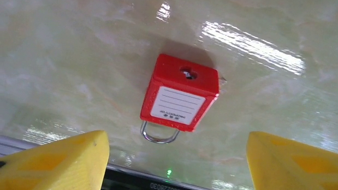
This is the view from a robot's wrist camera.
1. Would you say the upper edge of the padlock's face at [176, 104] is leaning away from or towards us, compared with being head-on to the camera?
towards
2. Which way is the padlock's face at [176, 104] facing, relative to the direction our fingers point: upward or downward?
down
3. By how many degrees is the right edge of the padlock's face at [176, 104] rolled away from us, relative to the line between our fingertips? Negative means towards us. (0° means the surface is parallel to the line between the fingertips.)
-4
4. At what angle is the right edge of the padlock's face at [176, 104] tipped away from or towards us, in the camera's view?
7 deg towards
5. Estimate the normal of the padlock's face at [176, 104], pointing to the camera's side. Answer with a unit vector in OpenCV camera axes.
x=-0.10, y=0.75, z=-0.65
